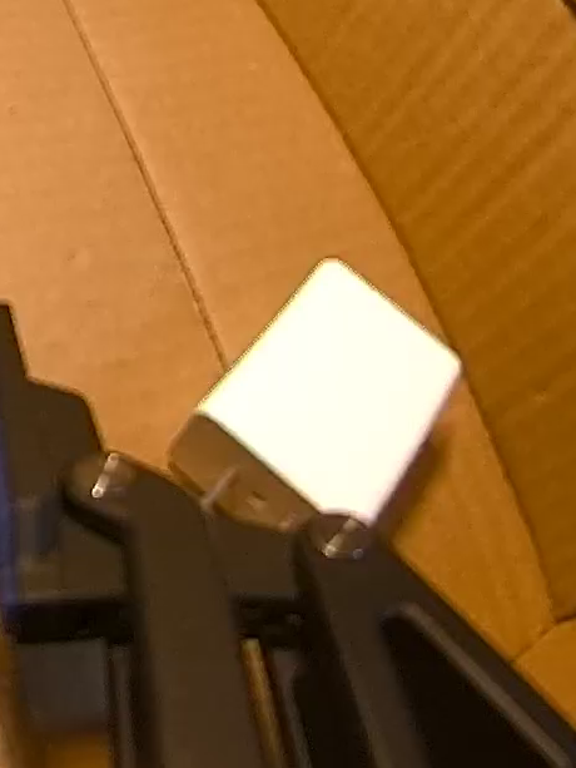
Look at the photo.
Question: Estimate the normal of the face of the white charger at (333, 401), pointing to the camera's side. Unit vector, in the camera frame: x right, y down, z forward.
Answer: [0.36, -0.45, -0.82]

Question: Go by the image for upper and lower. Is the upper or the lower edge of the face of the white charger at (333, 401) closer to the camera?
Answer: The lower edge

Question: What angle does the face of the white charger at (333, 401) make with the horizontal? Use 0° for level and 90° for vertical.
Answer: 9 degrees

